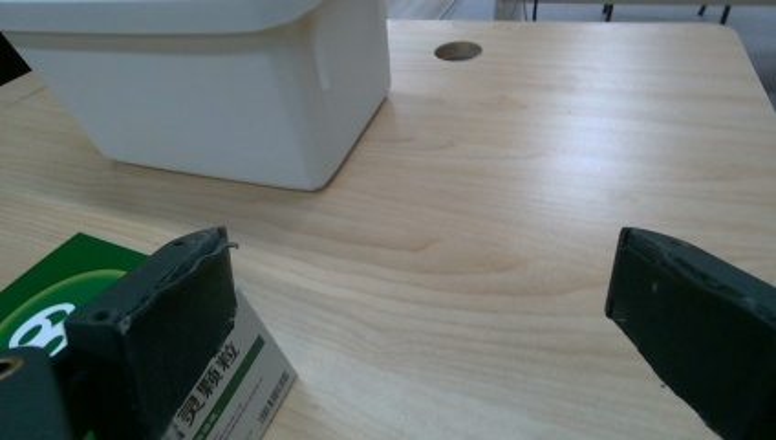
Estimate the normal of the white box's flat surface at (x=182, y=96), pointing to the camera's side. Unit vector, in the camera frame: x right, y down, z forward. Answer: x=-0.31, y=0.74, z=-0.59
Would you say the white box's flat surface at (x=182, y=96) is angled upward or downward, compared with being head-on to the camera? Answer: down
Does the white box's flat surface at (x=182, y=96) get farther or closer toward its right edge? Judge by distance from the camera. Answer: closer
